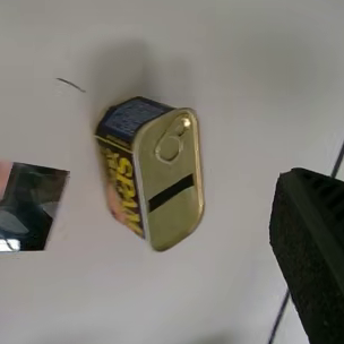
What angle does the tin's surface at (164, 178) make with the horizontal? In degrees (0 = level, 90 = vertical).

1°

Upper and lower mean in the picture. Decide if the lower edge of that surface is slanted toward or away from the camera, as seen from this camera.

away from the camera

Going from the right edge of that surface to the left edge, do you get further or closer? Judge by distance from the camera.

closer

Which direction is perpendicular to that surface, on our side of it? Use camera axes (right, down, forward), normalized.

(0.65, 0.36, -0.67)

